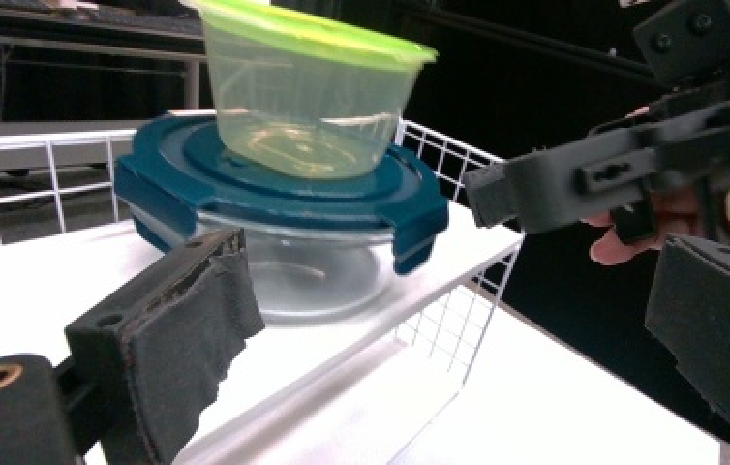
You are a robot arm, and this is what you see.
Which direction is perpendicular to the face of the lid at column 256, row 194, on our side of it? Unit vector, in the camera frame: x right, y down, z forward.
x=0.18, y=-0.86, z=-0.47

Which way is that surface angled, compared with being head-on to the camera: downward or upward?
Upward

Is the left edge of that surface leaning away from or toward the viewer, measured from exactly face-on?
Toward the viewer

